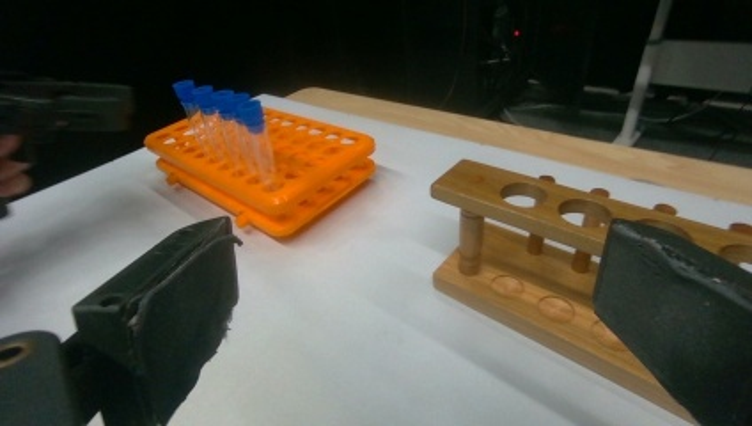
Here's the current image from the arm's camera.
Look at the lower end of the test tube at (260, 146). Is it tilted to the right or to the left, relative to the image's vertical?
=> To the right
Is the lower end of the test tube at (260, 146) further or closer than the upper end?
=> Further
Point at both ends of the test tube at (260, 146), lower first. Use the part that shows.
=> (272, 189) and (248, 100)
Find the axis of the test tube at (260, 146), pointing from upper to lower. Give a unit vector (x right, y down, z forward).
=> [0.04, 0.76, 0.65]
